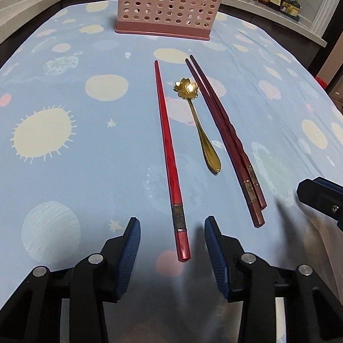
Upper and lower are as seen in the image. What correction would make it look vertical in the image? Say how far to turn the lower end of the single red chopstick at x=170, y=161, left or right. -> turn it left by 8°
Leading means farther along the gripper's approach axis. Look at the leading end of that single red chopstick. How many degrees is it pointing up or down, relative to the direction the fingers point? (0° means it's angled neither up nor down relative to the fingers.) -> up by 45°
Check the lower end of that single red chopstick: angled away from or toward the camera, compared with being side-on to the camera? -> toward
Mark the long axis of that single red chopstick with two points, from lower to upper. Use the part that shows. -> x=184, y=262 and x=156, y=60
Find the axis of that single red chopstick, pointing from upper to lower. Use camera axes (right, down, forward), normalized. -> x=0.12, y=0.87, z=-0.49
